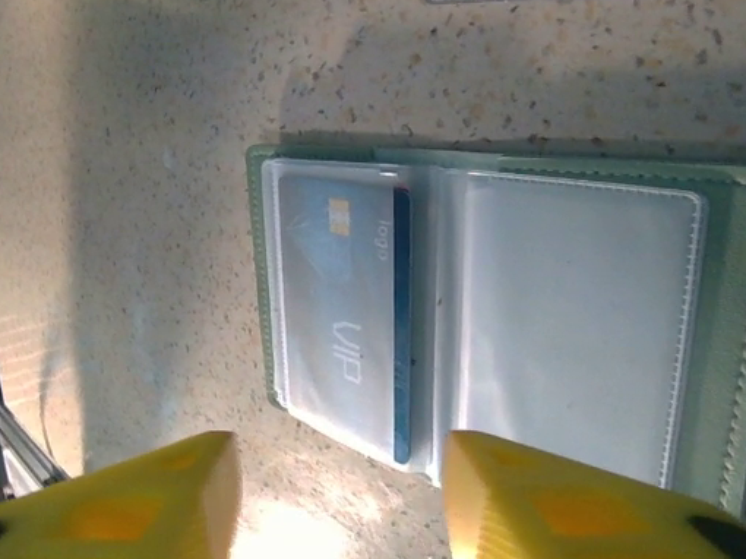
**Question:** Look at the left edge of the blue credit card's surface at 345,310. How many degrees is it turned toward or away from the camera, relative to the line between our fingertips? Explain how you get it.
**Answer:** Normal (right, down, forward): (-0.67, 0.24, -0.71)
Line between the fingertips: (1.00, -0.01, 0.06)
Result: 45 deg away.

